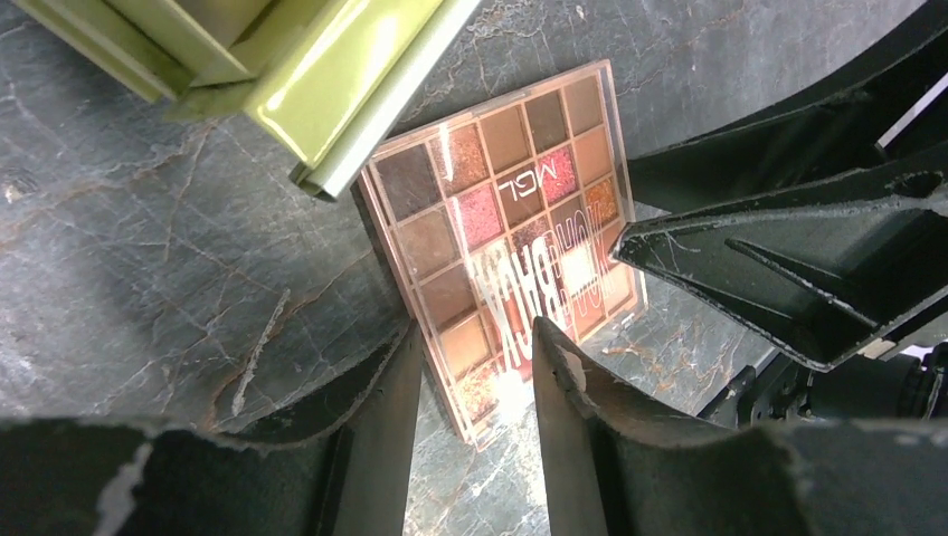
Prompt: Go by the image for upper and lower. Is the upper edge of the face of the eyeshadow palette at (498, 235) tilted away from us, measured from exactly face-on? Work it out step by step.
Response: Normal (right, down, forward): (0.58, 0.18, -0.79)
Result: No.

